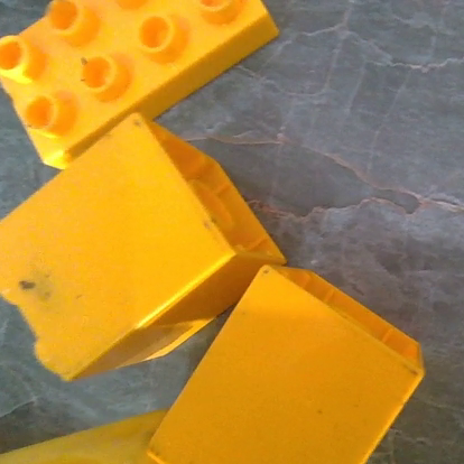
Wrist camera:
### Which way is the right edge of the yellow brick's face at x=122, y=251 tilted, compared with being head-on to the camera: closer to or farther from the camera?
closer to the camera

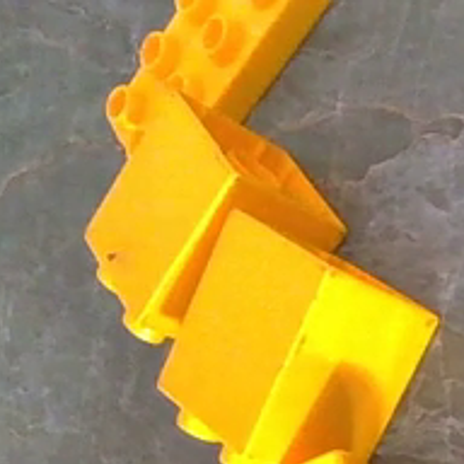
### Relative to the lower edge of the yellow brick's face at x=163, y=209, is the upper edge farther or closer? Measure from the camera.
farther

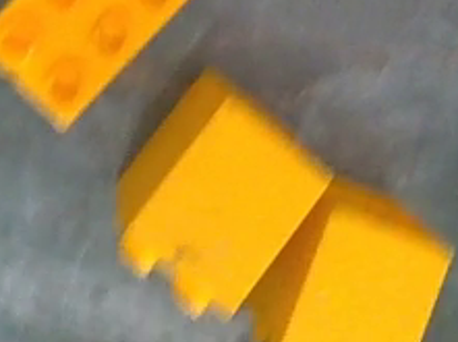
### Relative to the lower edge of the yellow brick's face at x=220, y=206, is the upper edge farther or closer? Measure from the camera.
closer

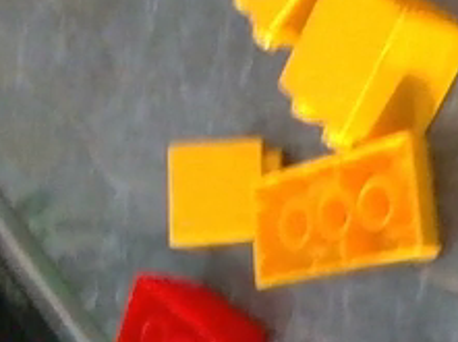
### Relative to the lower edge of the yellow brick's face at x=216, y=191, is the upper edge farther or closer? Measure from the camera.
farther

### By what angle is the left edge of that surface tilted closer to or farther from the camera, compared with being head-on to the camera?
farther from the camera by 13 deg

